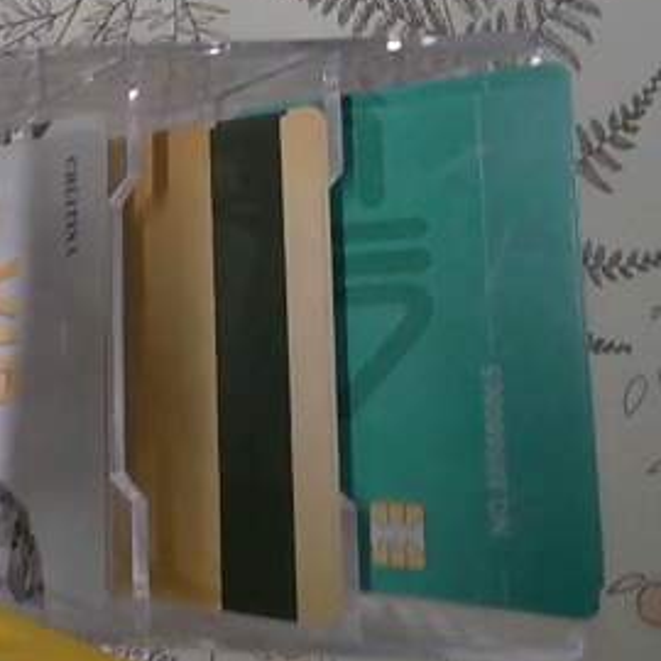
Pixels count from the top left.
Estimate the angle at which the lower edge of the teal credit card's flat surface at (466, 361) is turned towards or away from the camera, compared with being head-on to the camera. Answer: towards by 1°
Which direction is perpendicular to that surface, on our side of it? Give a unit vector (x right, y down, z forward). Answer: (-0.20, -0.04, -0.98)
